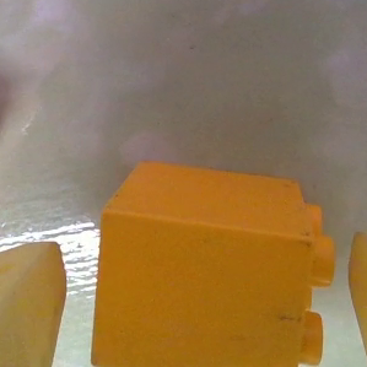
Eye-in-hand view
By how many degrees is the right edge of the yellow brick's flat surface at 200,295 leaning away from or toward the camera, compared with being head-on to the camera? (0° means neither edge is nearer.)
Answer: toward by 6 degrees
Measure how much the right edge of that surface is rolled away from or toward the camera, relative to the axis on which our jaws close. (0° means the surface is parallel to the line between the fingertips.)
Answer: toward by 5 degrees
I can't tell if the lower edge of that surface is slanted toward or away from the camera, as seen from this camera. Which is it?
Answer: away
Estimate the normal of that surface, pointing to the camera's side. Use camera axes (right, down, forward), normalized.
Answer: (-0.12, 0.30, -0.95)
